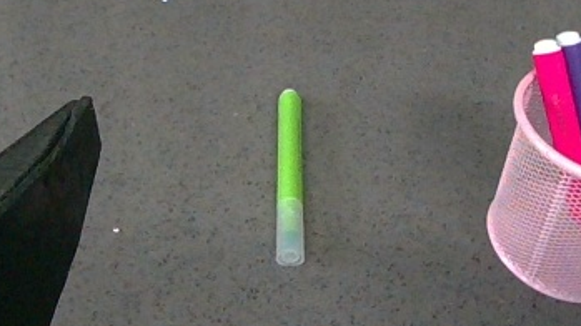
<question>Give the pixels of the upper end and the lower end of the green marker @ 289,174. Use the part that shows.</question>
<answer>289,88 and 290,265</answer>
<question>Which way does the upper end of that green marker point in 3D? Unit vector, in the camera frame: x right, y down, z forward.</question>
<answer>[0.00, -0.75, 0.66]</answer>
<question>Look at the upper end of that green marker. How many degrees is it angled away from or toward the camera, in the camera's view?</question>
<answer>away by 41°</answer>
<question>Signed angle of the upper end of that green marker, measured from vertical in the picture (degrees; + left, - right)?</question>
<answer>0</answer>
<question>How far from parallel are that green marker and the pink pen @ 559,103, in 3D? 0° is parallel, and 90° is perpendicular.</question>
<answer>62°</answer>
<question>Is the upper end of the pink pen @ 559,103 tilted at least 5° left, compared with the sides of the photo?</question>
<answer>yep</answer>
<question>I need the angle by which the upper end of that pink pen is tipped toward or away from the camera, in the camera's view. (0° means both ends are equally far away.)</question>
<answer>toward by 19°</answer>
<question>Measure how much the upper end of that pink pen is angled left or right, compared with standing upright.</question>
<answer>left by 29°</answer>
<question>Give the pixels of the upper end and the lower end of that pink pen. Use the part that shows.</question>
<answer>543,39 and 575,168</answer>
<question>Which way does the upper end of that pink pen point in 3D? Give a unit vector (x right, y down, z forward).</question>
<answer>[-0.27, -0.91, -0.32]</answer>
